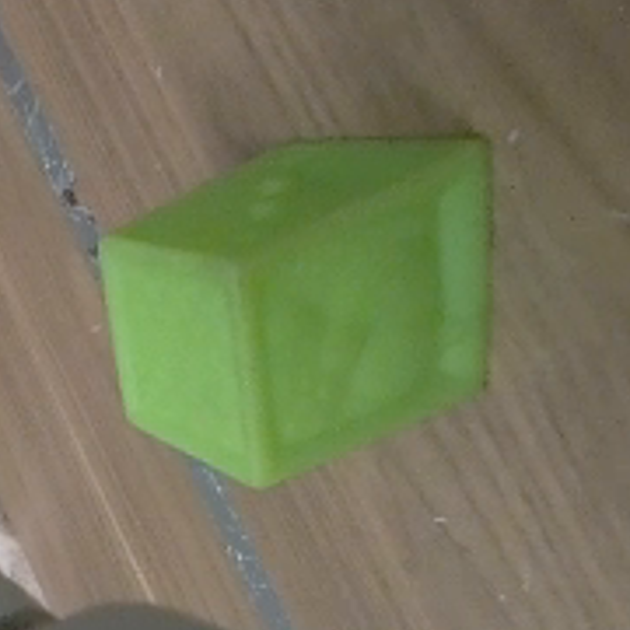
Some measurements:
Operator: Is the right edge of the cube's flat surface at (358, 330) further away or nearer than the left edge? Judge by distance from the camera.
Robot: further away
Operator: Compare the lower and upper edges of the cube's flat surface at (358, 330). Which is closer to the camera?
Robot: upper
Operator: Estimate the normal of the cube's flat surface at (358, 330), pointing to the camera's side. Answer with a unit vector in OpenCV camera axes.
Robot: [0.66, 0.18, -0.73]
